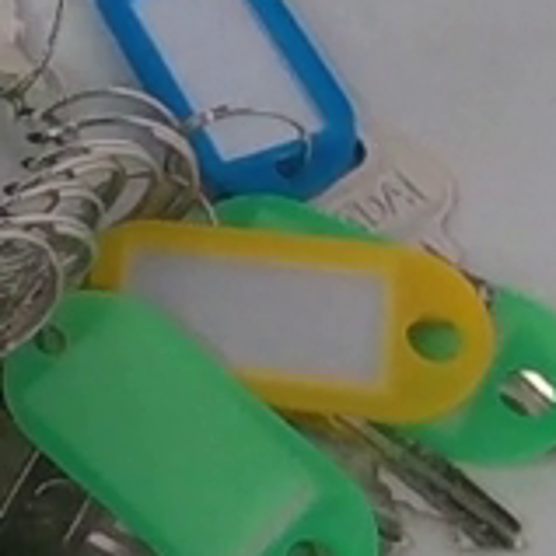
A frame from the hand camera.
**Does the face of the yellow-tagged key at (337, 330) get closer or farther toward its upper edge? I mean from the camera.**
farther

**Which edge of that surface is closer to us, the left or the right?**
the left edge

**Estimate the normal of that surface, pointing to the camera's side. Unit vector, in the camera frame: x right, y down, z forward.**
x=0.17, y=-0.37, z=-0.91

